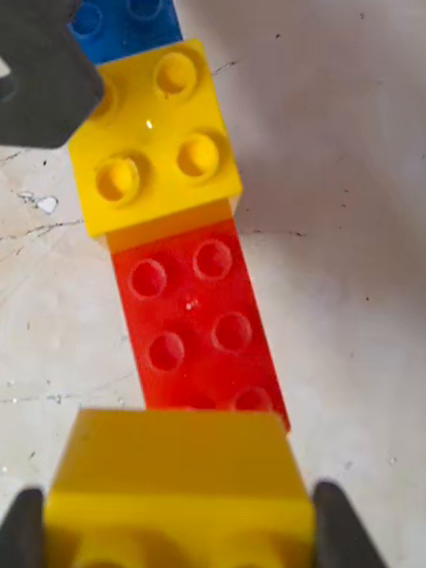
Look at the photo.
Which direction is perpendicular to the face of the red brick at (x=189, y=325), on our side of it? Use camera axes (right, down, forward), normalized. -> [0.02, 0.07, -1.00]
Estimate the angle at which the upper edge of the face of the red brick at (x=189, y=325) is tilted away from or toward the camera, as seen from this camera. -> 7° toward
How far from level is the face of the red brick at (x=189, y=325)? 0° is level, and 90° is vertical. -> 7°
